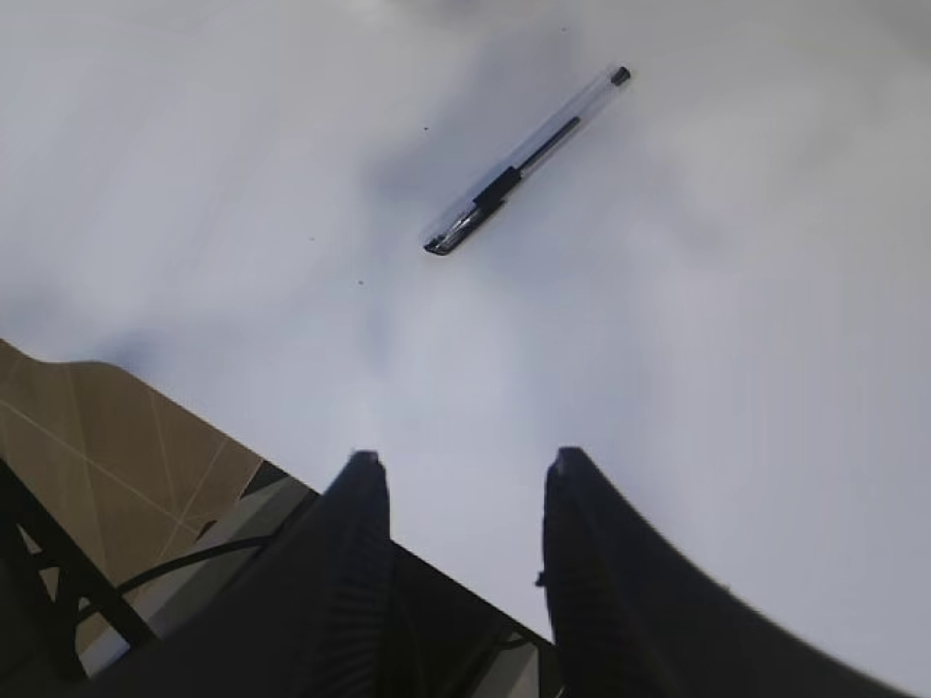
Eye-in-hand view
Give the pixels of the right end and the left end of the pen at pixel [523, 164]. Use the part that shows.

[623, 65] and [431, 255]

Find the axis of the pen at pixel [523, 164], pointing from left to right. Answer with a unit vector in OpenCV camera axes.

[0.71, -0.70, 0.00]

